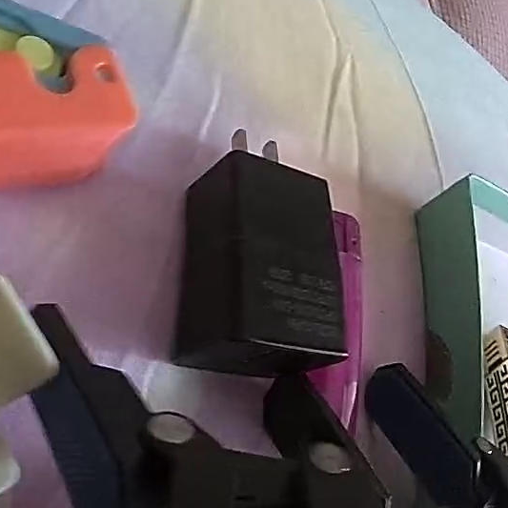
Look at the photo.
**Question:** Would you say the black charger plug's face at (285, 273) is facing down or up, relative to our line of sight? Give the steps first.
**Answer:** Normal (right, down, forward): x=0.62, y=-0.35, z=-0.71
Result: Up.

